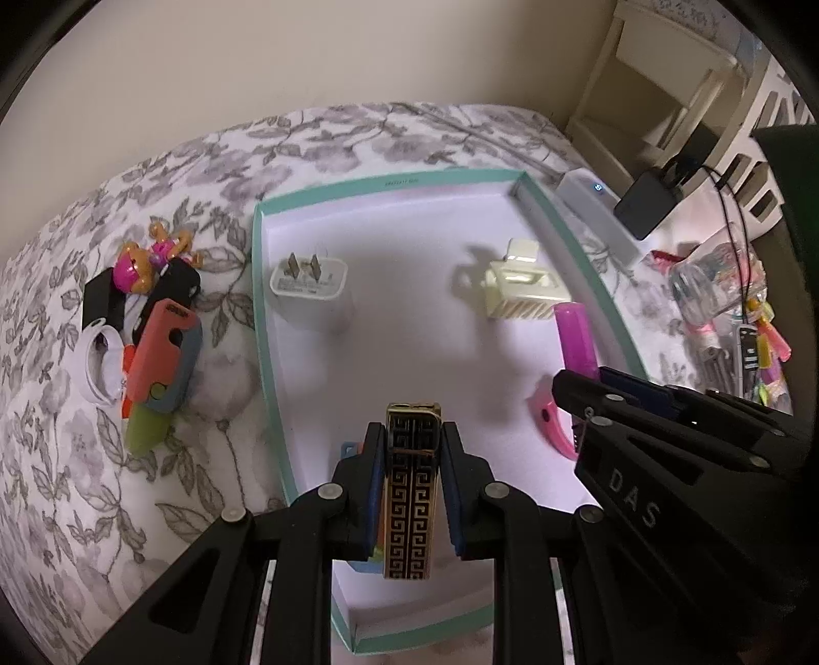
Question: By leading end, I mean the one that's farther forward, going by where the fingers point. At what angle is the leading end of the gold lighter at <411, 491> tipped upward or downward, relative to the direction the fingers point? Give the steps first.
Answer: Ends: upper <415, 402>; lower <406, 579>
Axis, lower to upper (right, down, forward): (0.04, -0.98, 0.21)
Fingers: (-0.01, -0.21, 0.98)
Result: 66 degrees up

